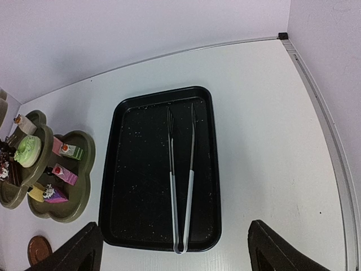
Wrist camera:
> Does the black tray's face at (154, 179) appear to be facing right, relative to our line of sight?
No.
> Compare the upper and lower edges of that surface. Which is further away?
The upper edge.
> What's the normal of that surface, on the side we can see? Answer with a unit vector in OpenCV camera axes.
x=-0.24, y=-0.45, z=-0.86
